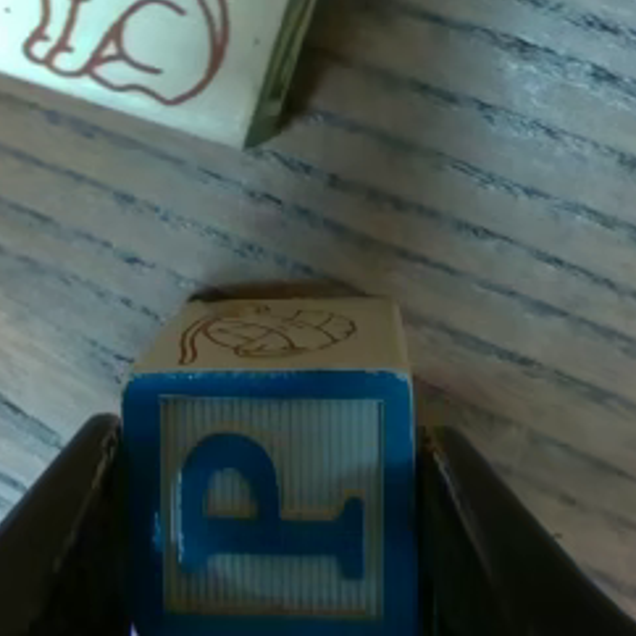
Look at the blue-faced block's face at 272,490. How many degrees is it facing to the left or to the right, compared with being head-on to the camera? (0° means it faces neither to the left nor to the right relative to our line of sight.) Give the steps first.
Normal (right, down, forward): (-0.02, 0.13, -0.99)
Result: Left by 4°

